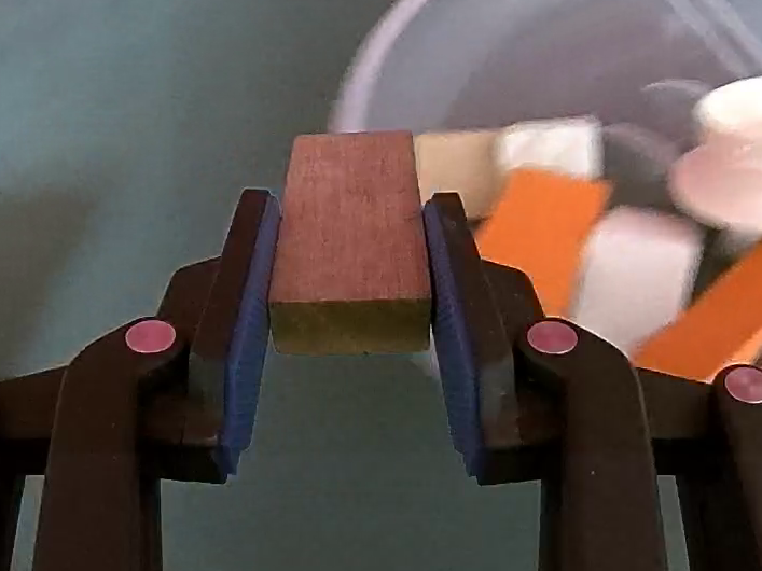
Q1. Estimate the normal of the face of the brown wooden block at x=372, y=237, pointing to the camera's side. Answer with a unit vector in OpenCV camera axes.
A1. x=-0.06, y=-0.62, z=-0.78

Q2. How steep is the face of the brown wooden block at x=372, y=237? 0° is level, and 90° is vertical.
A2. 14°

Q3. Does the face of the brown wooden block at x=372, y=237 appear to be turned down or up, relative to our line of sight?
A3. Up

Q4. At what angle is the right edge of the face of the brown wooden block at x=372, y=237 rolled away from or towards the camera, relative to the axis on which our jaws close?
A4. 6° towards

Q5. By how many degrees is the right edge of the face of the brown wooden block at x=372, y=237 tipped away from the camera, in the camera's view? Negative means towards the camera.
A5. -5

